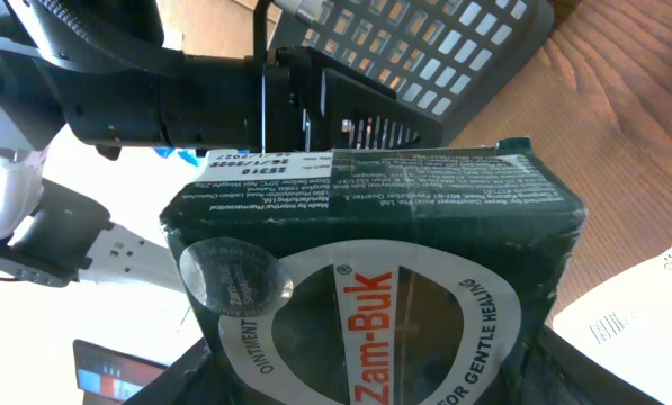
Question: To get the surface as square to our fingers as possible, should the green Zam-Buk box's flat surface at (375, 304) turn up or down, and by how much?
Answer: Turn it 5° up

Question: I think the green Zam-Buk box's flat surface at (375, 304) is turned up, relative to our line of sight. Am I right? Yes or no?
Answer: No

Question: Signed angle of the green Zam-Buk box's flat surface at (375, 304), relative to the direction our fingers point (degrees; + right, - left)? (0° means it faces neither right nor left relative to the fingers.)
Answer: 0

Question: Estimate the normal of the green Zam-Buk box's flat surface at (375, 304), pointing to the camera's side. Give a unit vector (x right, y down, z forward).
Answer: x=-0.05, y=0.50, z=-0.87

